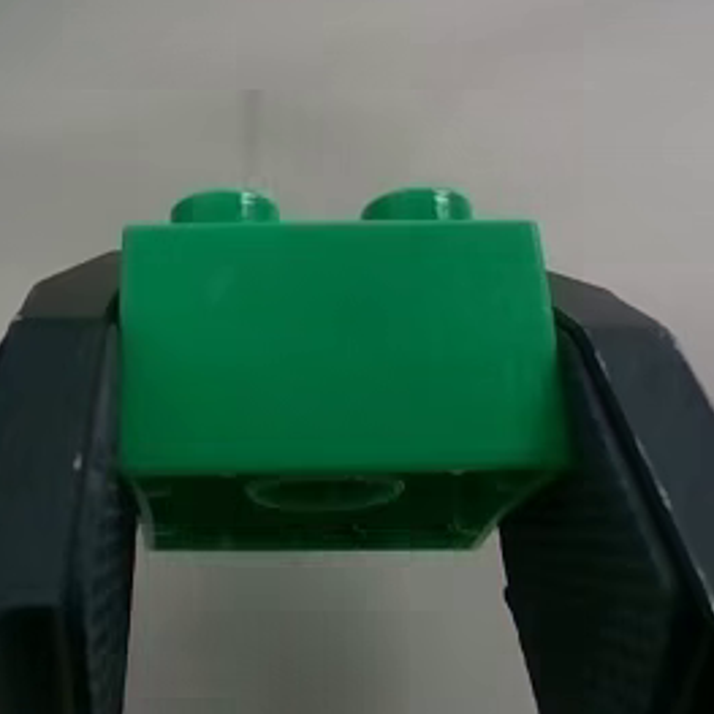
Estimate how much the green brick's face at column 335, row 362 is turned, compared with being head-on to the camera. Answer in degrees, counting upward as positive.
15
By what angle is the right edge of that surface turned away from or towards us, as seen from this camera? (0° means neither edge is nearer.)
2° away
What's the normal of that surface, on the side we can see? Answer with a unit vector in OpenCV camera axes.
[0.05, -0.26, -0.96]
